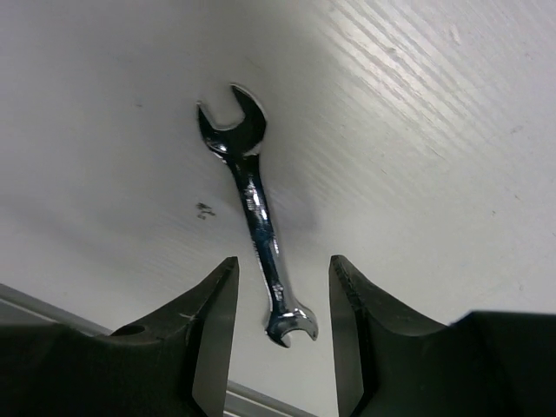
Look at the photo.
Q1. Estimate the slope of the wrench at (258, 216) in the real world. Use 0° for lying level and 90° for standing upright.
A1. 1°

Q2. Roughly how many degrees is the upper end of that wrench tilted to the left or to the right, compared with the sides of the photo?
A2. 15° left

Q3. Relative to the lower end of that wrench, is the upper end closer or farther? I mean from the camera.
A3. Closer

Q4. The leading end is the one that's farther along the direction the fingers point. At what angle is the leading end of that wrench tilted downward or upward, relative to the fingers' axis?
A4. 74° up

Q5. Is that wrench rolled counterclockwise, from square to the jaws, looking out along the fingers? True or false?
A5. True

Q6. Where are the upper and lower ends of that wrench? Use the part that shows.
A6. (222, 87) and (294, 346)

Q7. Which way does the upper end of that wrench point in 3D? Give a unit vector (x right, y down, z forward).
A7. (-0.20, -0.84, -0.51)

